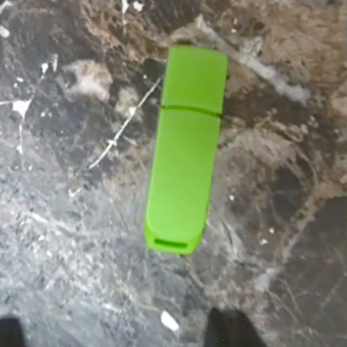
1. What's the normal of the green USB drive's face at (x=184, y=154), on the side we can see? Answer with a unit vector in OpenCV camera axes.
x=0.07, y=0.30, z=-0.95
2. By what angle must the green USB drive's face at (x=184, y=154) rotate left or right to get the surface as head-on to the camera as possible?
Turn it left by 5°
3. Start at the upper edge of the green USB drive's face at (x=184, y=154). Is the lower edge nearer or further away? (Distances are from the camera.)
Further away
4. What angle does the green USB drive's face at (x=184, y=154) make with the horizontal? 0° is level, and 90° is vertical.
2°
